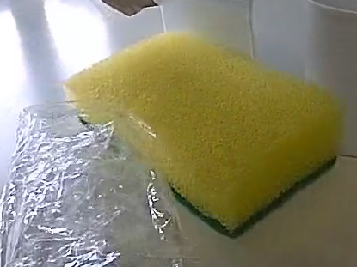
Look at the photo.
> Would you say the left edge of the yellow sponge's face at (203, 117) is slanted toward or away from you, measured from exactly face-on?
Away from me.
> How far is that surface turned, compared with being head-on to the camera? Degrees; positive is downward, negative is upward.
-50
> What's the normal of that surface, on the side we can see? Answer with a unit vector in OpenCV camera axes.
x=-0.13, y=-0.75, z=-0.65
